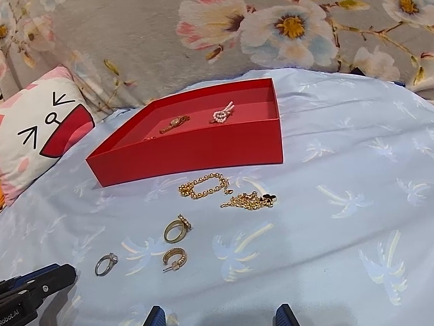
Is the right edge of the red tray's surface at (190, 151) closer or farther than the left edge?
closer
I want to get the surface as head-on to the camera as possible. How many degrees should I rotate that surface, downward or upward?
turn it upward by 31 degrees
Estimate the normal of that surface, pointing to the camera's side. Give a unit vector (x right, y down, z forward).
(-0.17, 0.53, -0.83)
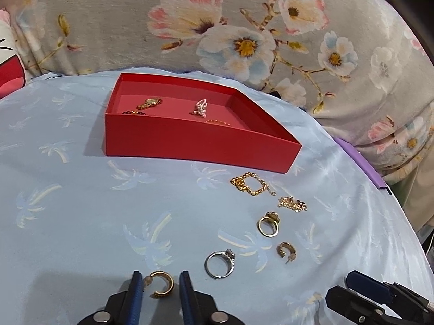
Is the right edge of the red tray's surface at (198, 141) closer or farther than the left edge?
farther
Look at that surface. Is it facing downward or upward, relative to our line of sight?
downward
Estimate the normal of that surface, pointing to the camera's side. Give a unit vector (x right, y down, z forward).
(0.28, 0.59, -0.76)
